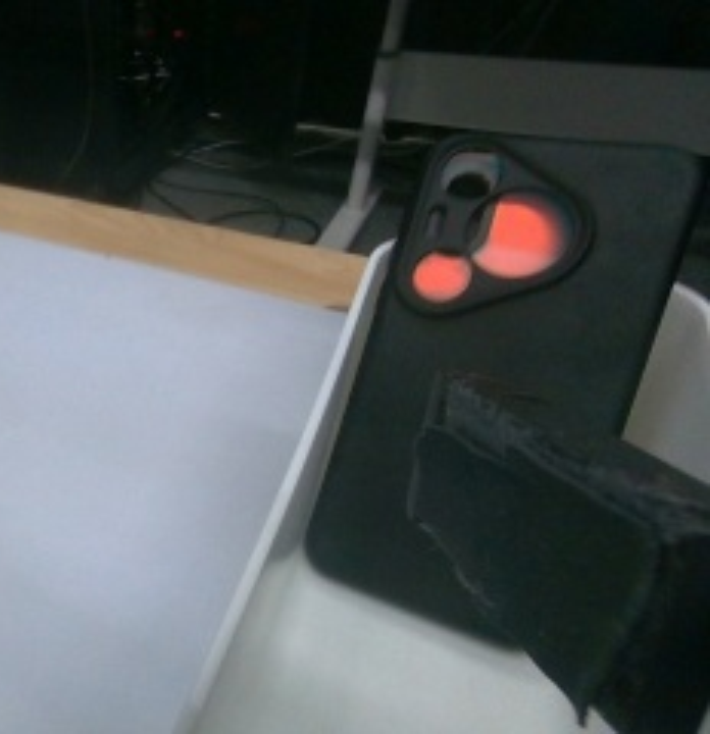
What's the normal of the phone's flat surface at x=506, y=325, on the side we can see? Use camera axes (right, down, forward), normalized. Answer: (-0.07, -0.10, -0.99)
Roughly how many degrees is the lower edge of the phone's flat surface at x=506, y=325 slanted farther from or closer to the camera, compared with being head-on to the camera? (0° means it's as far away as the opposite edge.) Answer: Closer to the camera by 9°.
